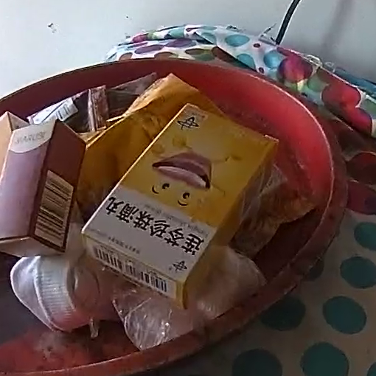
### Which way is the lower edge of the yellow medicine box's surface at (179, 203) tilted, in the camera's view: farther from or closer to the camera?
closer to the camera

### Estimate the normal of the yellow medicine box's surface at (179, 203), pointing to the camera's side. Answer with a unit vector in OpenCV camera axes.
[-0.01, -0.57, -0.82]

